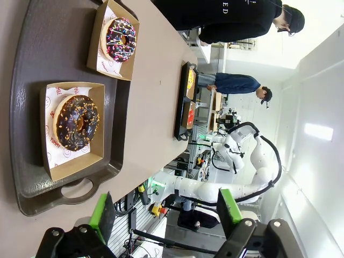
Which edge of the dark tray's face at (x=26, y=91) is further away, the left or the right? Right
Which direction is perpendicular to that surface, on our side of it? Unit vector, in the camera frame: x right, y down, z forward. (0.94, 0.15, -0.31)
